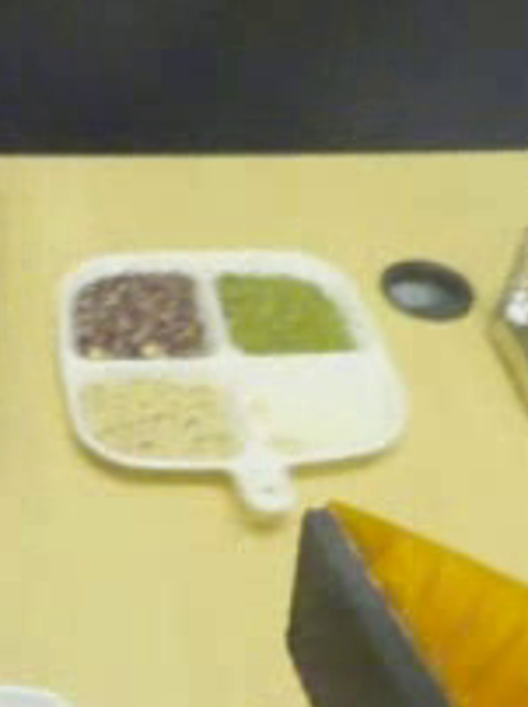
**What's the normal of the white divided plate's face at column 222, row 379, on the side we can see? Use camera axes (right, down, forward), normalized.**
[0.17, -0.68, -0.71]

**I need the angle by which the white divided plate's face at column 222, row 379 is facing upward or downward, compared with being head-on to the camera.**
42 degrees up

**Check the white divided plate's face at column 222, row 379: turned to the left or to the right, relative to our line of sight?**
right

